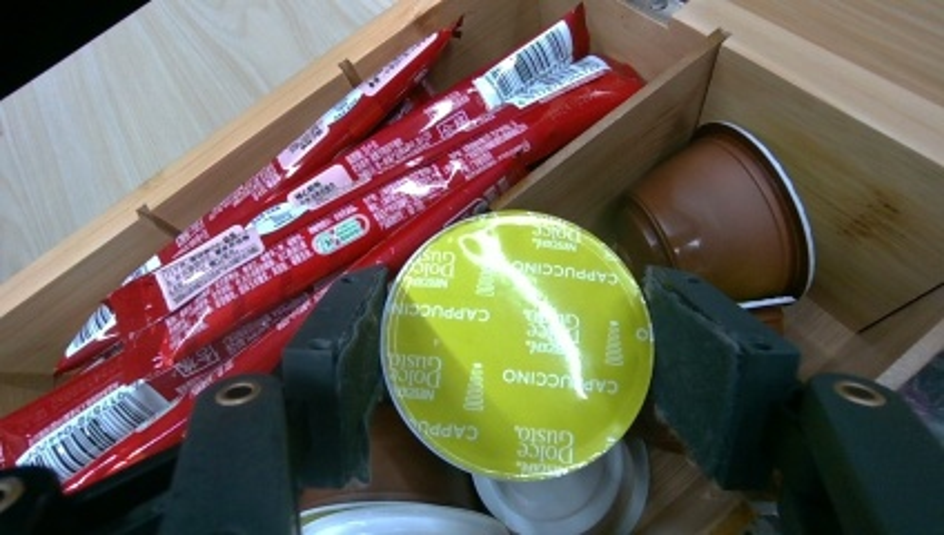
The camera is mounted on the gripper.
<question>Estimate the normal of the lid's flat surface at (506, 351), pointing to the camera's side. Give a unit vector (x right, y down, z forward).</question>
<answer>x=-0.03, y=-0.29, z=-0.96</answer>
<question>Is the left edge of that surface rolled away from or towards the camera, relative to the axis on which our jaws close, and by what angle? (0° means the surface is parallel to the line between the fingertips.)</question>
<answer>away by 2 degrees</answer>
